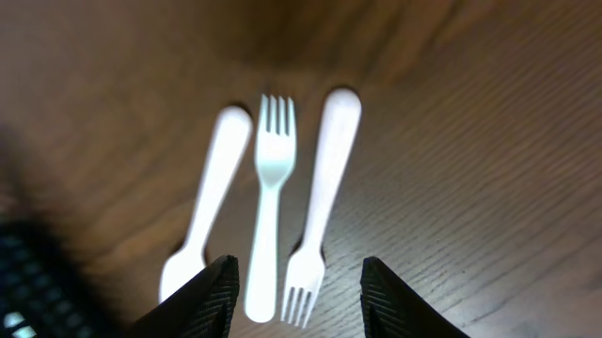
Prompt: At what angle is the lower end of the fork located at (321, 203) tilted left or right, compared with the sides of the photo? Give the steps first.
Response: Ends: lower (293, 324); upper (347, 89)
Result: Left by 13 deg

